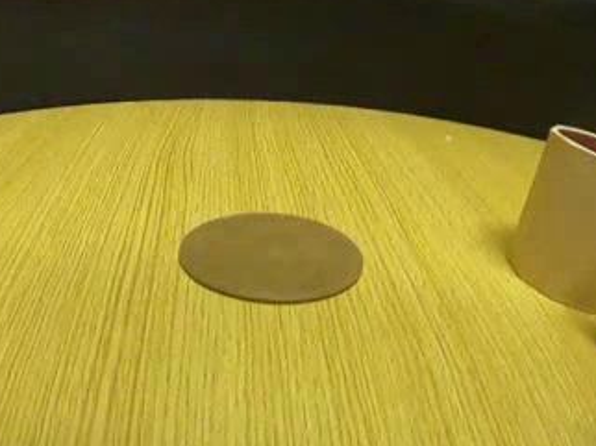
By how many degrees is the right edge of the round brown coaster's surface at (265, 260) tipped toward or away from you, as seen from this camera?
away by 7 degrees

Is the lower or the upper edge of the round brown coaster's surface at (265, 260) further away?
upper

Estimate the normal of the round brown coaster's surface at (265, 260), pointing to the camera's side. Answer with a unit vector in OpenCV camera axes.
x=0.10, y=-0.88, z=-0.46

